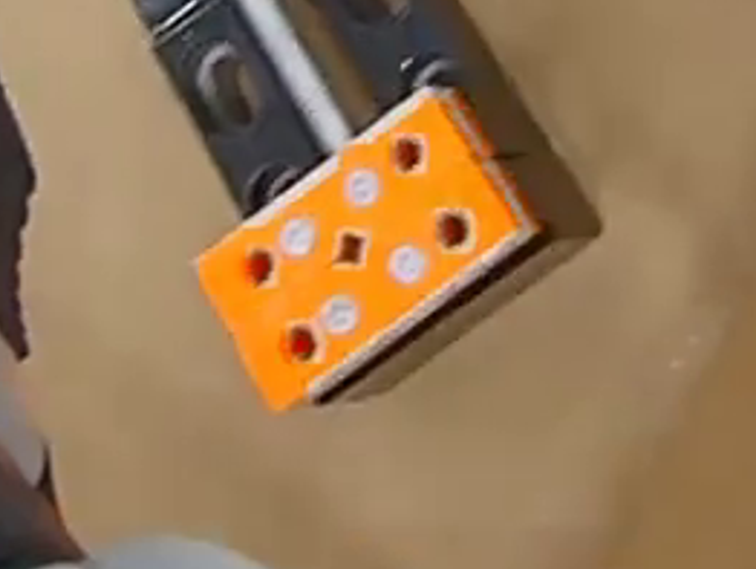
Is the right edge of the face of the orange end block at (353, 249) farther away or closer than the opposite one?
closer
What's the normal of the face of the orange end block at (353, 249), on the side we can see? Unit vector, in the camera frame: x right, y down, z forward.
(-0.31, 0.14, -0.94)
